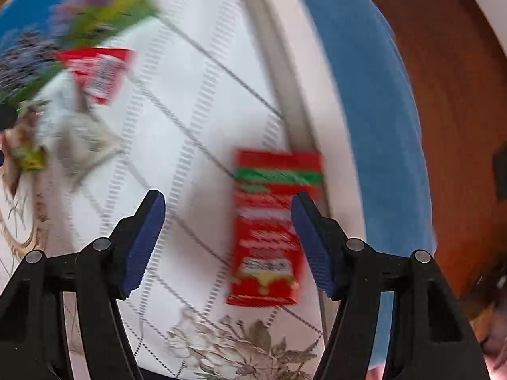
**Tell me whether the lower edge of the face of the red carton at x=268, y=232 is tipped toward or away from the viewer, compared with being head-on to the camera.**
away

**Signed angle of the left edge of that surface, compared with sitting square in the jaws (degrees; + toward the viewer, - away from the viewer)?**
-13

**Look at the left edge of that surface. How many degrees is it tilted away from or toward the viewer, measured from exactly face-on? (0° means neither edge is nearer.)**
3 degrees away

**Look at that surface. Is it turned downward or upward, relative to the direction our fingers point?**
up

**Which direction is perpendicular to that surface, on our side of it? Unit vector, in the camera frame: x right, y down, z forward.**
[-0.11, 0.20, -0.97]

